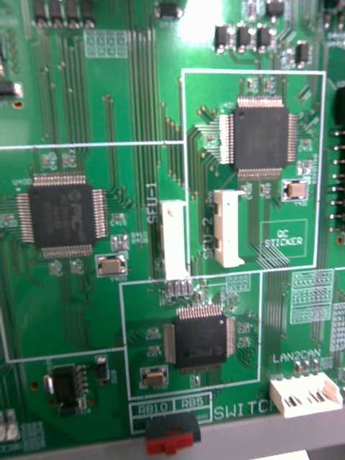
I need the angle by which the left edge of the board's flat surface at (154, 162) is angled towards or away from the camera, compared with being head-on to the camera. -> towards by 5°
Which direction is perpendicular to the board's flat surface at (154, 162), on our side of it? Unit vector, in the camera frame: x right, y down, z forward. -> (0.15, 0.17, -0.97)
